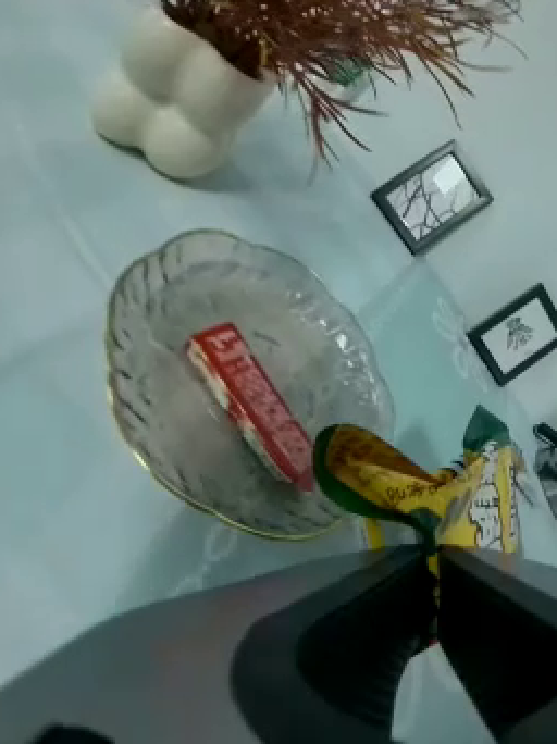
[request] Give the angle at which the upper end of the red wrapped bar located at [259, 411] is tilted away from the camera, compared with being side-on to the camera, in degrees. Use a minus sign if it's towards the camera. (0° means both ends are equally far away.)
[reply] 3
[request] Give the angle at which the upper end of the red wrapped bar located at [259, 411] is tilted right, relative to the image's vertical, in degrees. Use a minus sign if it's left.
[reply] -34
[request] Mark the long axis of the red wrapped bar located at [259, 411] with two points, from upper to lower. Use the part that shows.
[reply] [207, 328] and [313, 487]
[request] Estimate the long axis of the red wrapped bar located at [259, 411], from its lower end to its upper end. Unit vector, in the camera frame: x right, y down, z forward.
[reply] (-0.53, -0.84, 0.12)
